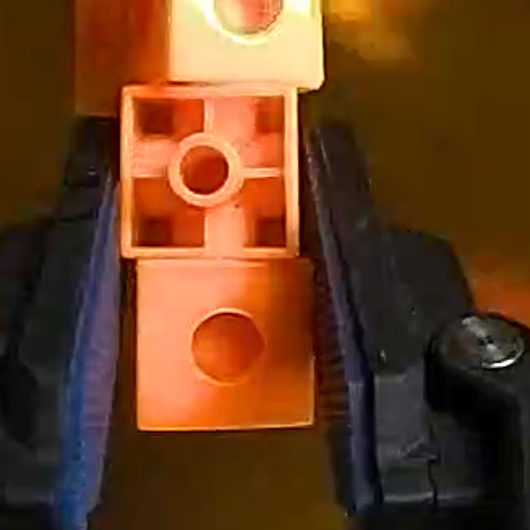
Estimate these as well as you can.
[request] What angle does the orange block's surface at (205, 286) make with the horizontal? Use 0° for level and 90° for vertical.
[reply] 37°.
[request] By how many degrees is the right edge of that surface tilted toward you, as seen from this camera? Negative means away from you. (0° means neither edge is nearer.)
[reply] -4
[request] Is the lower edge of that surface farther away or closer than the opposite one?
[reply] Farther away.
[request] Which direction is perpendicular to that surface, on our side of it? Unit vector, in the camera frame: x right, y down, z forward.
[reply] x=0.13, y=0.12, z=-0.98
